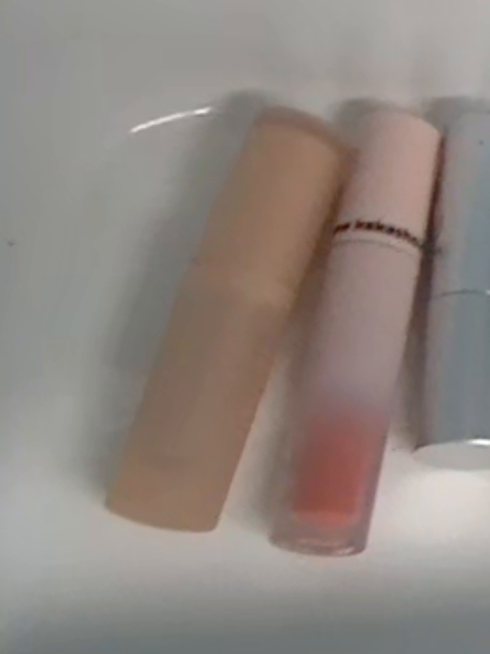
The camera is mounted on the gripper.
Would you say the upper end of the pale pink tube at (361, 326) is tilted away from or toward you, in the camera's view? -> Away from me.
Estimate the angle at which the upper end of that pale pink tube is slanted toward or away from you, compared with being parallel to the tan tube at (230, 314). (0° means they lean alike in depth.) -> 4 degrees away from me.
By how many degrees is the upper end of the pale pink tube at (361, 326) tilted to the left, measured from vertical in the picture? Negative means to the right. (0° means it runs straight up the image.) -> -11
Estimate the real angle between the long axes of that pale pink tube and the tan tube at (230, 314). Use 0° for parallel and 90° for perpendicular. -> 8 degrees.
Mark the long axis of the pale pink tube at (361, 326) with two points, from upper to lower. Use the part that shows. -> (401, 110) and (319, 553)
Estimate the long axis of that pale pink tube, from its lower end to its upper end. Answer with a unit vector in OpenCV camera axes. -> [0.18, -0.93, 0.31]
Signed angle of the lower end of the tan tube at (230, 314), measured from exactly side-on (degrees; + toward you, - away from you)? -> 15
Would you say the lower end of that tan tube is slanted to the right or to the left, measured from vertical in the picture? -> To the left.
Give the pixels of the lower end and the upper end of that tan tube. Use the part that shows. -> (154, 526) and (302, 115)
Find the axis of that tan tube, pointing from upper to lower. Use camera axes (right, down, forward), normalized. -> [-0.29, 0.93, -0.24]
